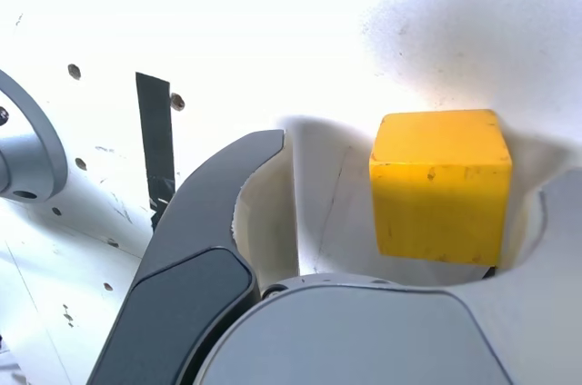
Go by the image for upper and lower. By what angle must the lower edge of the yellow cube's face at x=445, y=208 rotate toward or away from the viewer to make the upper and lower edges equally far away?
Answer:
turn it 34° toward the viewer
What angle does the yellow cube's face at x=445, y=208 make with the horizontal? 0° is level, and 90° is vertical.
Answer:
2°
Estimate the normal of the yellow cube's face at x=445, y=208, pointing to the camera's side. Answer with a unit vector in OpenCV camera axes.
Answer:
[-0.33, 0.53, -0.78]
